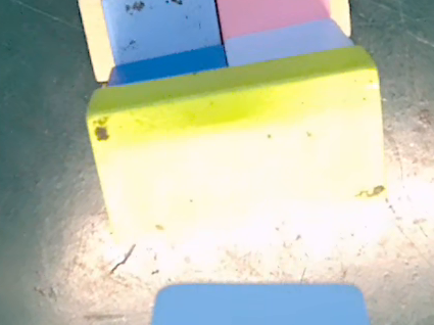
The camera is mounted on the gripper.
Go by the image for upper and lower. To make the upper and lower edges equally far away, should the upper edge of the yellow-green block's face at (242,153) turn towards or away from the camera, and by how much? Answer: turn it away from the camera by 24°
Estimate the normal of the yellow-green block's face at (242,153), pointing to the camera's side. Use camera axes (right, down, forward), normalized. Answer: (0.03, 0.42, -0.91)
